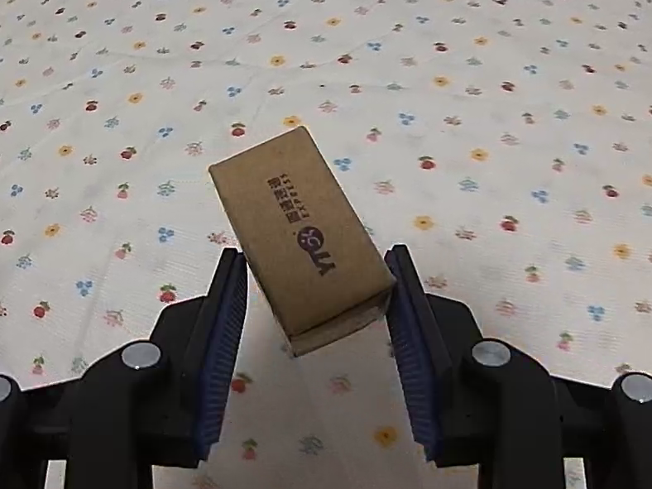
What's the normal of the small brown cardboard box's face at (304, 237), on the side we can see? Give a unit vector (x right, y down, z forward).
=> [0.03, -0.37, -0.93]
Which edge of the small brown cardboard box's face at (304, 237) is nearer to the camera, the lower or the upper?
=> lower
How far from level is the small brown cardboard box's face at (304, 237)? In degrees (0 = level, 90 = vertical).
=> 9 degrees
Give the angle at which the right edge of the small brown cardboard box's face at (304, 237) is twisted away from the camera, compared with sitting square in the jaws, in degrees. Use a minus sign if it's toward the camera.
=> 0
